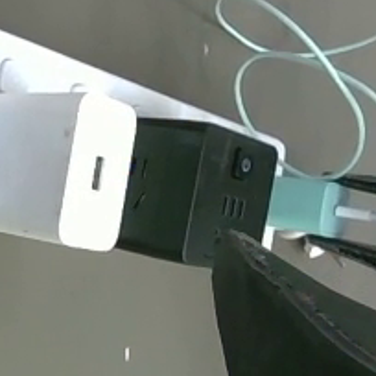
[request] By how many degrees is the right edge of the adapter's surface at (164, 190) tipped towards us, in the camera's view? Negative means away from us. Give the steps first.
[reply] Normal (right, down, forward): [-0.53, -0.13, -0.84]
Result: 34
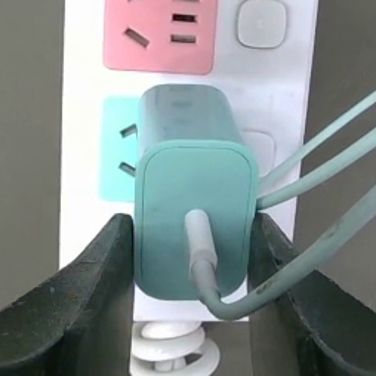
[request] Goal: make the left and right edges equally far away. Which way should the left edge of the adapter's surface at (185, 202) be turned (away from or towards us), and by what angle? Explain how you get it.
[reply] Normal (right, down, forward): [0.01, 0.35, -0.94]
Result: turn it 1° away from us
